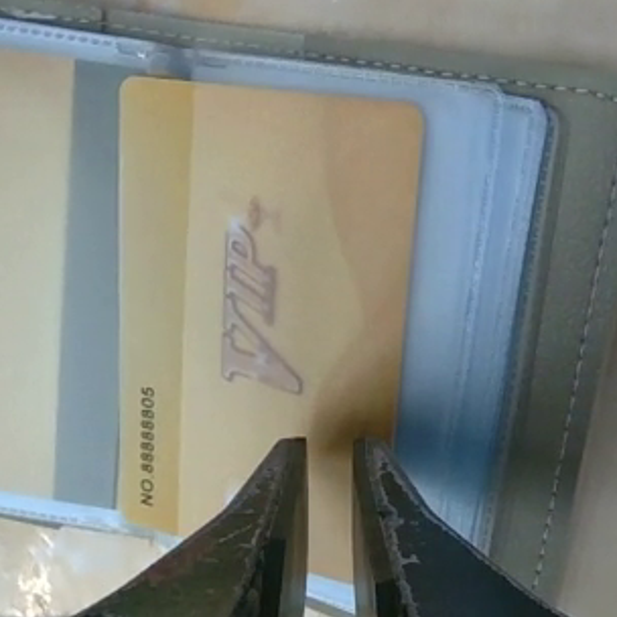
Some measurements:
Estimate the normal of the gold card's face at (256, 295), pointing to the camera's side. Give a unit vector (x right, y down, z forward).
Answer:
[-0.40, 0.22, -0.89]
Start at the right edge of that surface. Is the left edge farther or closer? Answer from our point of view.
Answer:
Farther.
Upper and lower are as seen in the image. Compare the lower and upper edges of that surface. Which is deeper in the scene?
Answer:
The lower edge.
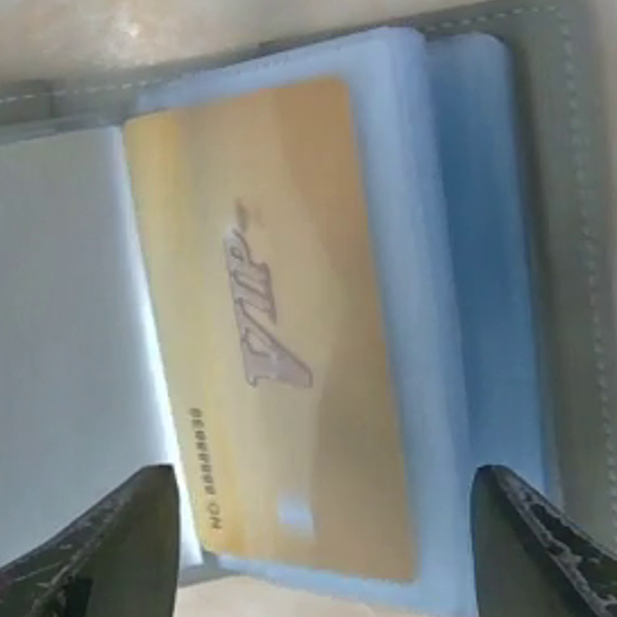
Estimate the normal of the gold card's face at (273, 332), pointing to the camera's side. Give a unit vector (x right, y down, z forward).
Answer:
[-0.61, 0.18, -0.77]
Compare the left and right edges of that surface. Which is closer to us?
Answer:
The right edge.
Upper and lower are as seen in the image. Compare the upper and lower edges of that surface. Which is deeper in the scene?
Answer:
The lower edge.
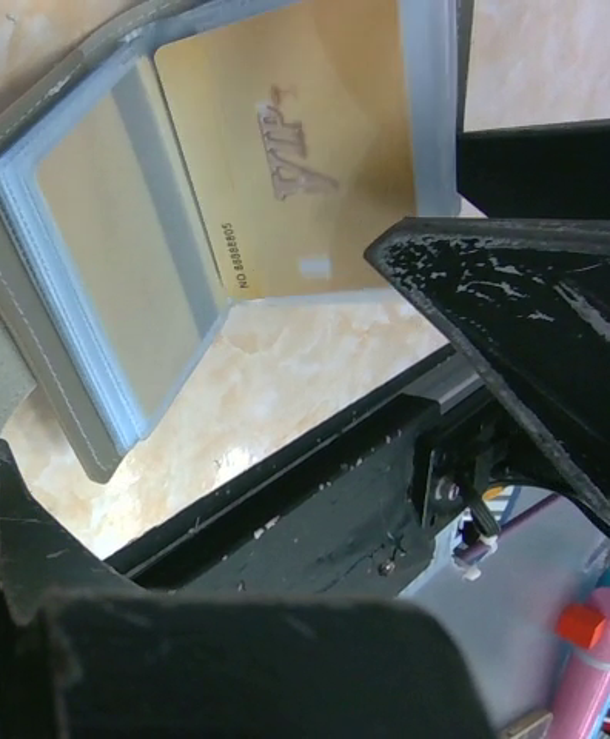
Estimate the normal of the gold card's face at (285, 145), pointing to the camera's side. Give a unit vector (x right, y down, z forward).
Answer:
[-0.13, 0.63, -0.77]
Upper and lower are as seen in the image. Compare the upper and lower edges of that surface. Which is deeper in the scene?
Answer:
The lower edge.
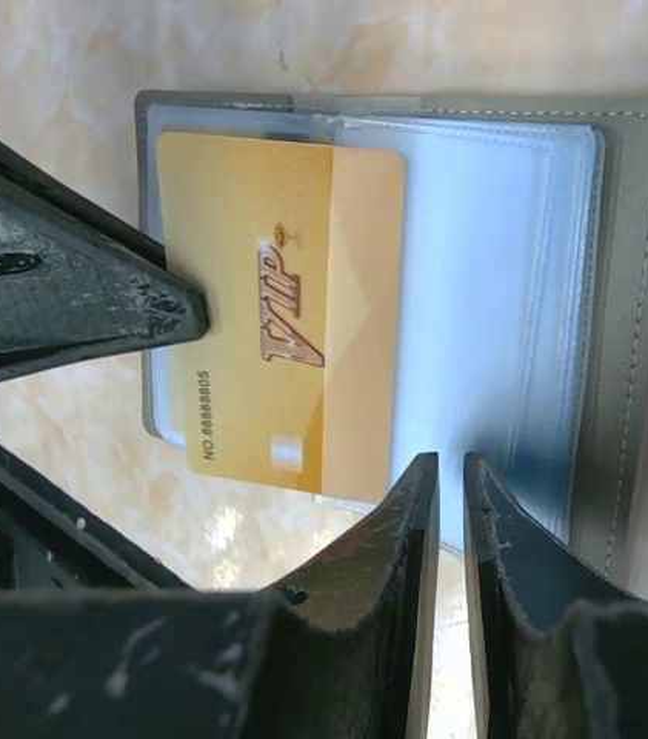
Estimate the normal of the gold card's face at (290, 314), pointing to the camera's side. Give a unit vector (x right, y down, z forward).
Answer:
[-0.44, 0.27, -0.86]
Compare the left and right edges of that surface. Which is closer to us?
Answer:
The right edge.
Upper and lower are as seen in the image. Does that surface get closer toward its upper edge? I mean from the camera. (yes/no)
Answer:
Yes.
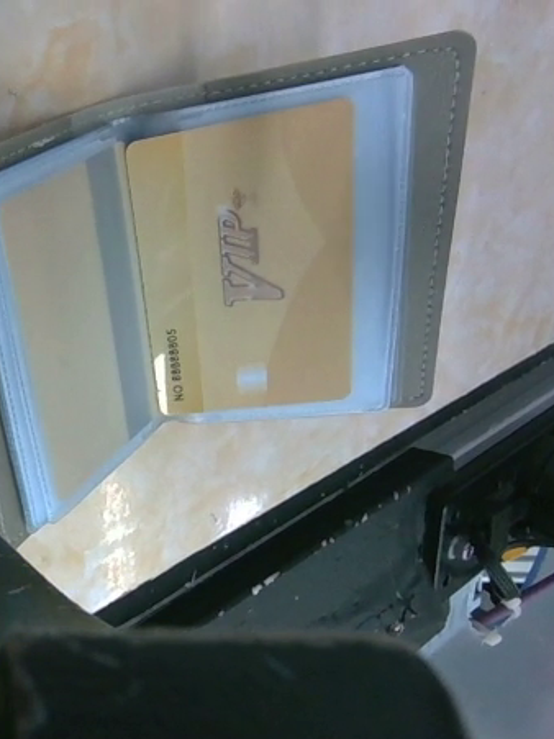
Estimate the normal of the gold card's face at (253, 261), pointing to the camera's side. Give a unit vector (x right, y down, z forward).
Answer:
[0.13, 0.43, -0.89]
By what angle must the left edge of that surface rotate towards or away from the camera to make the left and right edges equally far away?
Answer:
Turn it 7 deg away from the camera.
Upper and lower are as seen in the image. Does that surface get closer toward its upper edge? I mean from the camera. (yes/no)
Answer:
Yes.
